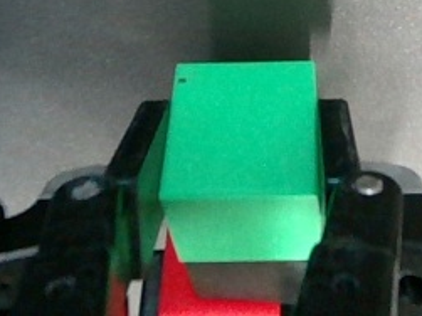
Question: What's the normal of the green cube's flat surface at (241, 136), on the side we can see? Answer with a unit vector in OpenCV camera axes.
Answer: (-0.16, -0.51, -0.85)

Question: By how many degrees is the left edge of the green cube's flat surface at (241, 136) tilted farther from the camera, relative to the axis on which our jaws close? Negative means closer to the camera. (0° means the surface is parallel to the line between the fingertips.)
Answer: 3

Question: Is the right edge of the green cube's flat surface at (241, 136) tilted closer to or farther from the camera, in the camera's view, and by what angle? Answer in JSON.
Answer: {"direction": "closer", "degrees": 9}

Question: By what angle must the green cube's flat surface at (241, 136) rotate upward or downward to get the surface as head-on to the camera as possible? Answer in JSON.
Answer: {"turn": "down", "degrees": 33}

